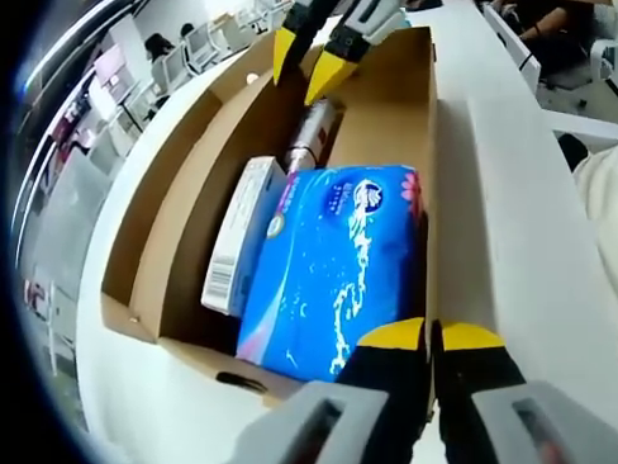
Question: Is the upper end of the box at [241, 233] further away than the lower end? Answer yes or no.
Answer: Yes

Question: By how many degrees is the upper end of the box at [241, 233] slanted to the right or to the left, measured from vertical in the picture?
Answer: To the right by 18 deg

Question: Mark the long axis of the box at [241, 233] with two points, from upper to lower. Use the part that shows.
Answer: [272, 156] and [220, 312]

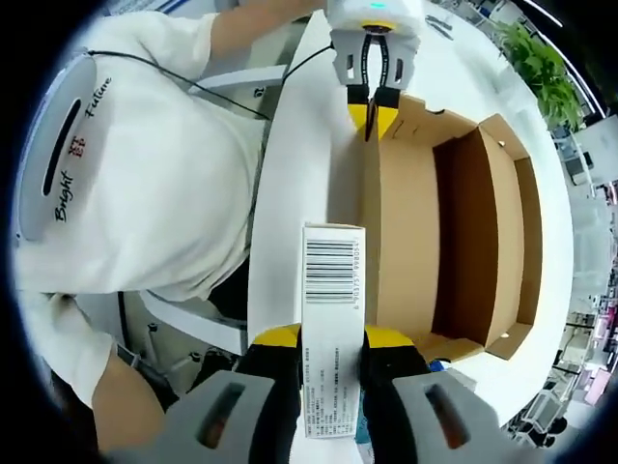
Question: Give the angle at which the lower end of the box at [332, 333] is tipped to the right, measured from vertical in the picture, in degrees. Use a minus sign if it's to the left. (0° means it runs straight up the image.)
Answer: -1

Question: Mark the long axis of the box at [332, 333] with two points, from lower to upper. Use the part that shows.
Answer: [330, 438] and [332, 225]

